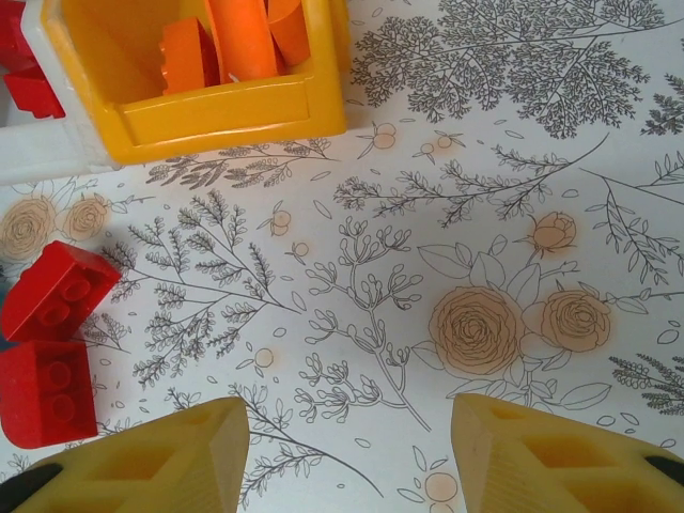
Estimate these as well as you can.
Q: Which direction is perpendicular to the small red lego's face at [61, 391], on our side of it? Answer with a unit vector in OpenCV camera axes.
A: [0.92, -0.36, -0.16]
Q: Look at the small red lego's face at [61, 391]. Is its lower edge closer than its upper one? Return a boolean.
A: True
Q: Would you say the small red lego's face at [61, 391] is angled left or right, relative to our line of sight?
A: Right
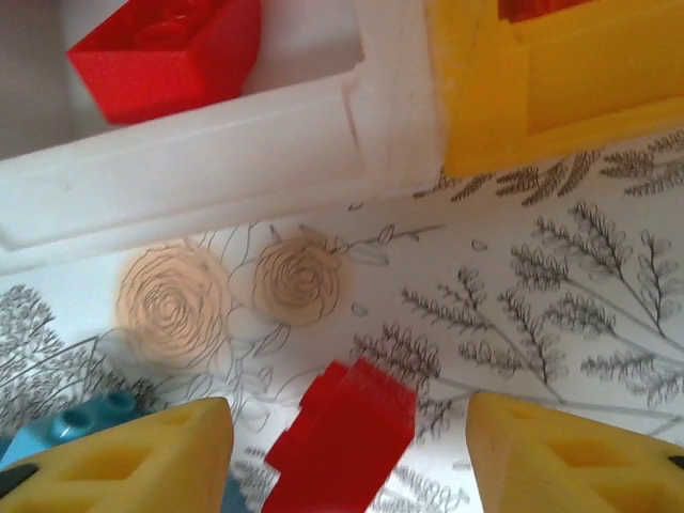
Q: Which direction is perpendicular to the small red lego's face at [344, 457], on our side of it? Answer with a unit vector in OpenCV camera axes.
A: [-0.21, -0.07, -0.98]
